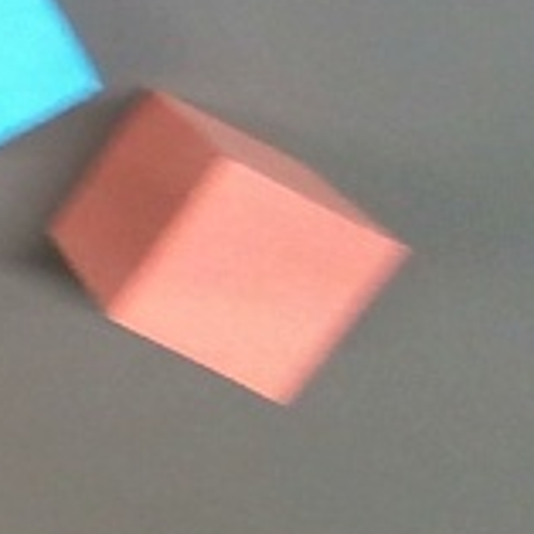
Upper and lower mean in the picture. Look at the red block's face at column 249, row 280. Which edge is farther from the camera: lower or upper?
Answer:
lower
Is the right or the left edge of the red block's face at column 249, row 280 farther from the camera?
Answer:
right
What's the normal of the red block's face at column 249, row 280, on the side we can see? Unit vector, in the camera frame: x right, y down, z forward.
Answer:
(0.35, 0.43, -0.83)
